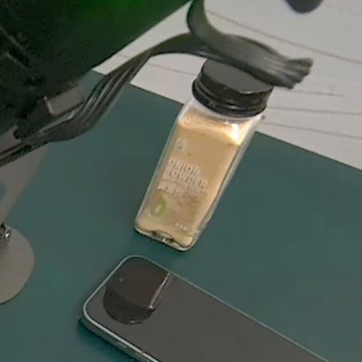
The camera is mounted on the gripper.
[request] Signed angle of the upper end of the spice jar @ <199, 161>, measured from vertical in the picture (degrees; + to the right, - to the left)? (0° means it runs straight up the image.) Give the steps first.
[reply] Ends: upper <244, 70>; lower <159, 243>
Result: 26
